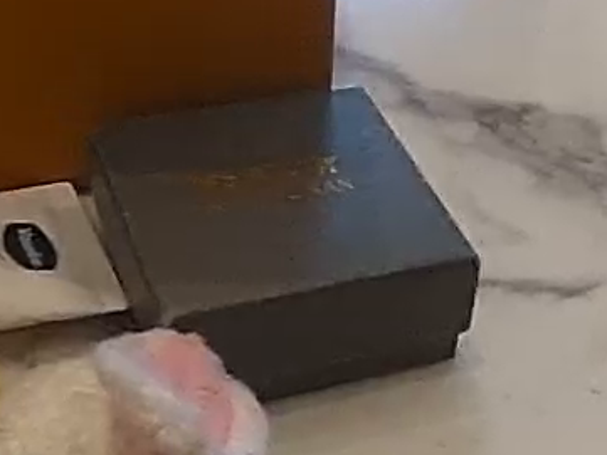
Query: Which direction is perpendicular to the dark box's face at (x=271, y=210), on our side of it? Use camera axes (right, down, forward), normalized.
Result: (0.04, -0.77, -0.64)
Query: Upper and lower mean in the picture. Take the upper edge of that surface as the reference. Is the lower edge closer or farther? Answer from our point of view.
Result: closer
